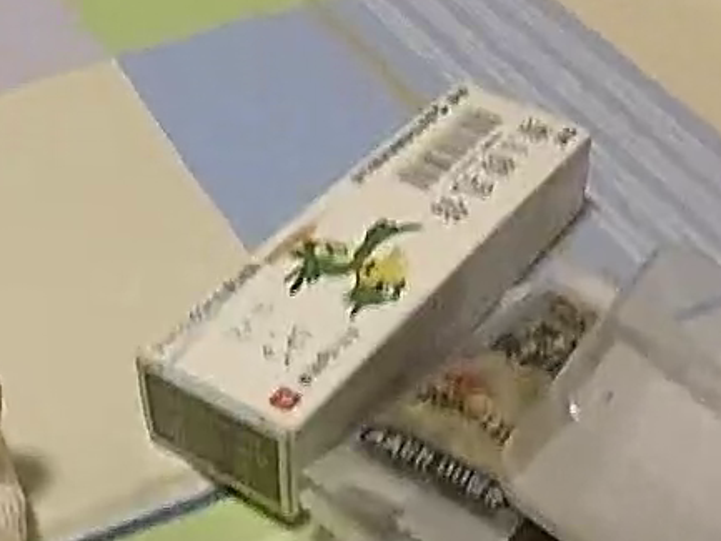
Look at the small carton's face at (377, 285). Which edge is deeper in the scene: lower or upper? upper
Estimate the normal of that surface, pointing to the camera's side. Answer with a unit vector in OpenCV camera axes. [0.02, -0.77, -0.64]
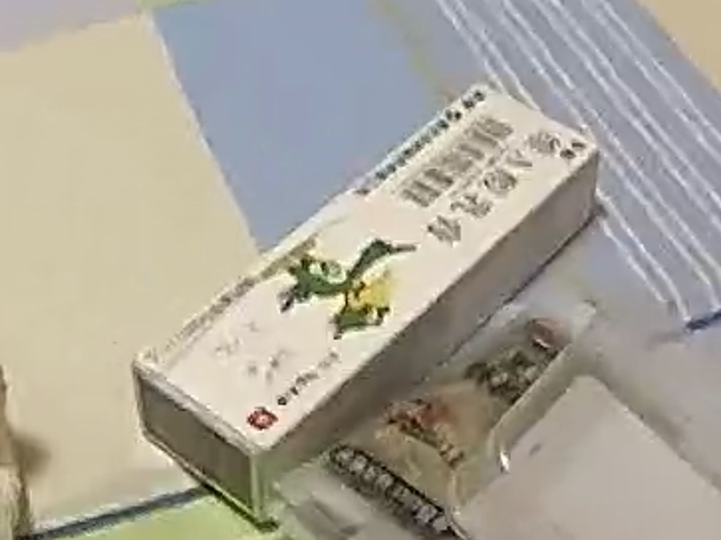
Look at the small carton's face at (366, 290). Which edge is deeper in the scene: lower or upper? upper
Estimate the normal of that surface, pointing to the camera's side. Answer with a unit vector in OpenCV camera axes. [0.02, -0.70, -0.71]
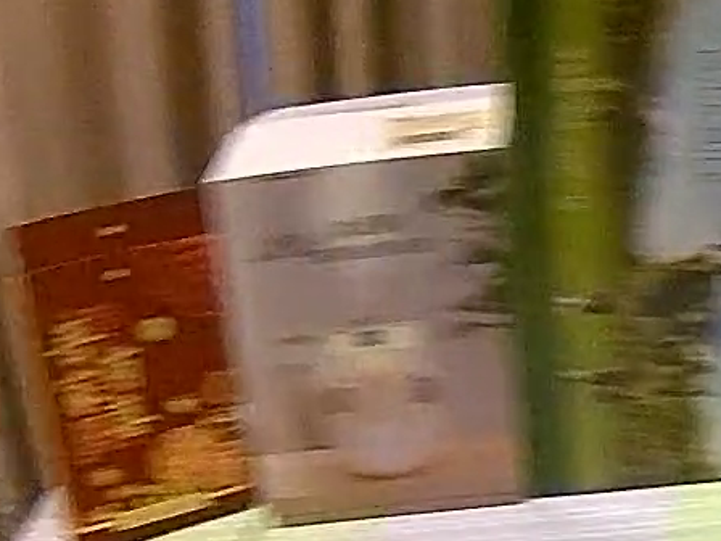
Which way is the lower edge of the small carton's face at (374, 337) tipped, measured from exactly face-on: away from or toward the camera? away
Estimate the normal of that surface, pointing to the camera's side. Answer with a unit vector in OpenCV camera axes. [-0.13, 0.34, -0.93]
